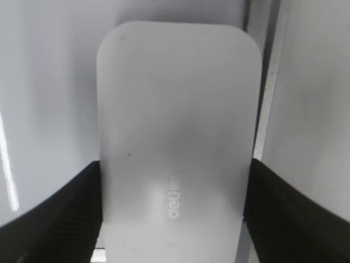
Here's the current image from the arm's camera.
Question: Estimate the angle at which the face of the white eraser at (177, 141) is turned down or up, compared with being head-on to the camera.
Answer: 17 degrees down

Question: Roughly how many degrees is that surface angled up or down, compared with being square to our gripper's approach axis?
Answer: 12 degrees up

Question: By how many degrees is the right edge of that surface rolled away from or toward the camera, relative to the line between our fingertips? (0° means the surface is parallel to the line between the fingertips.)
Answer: 1 degree away

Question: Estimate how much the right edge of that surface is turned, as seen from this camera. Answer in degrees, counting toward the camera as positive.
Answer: -3

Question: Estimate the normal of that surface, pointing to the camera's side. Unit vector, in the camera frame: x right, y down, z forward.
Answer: (0.04, 0.25, -0.97)

